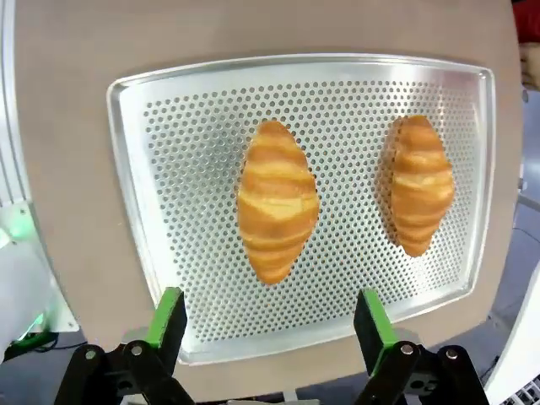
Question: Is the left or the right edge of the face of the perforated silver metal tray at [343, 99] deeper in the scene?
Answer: Right

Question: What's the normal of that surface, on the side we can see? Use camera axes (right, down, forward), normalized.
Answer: (0.16, 0.29, -0.95)

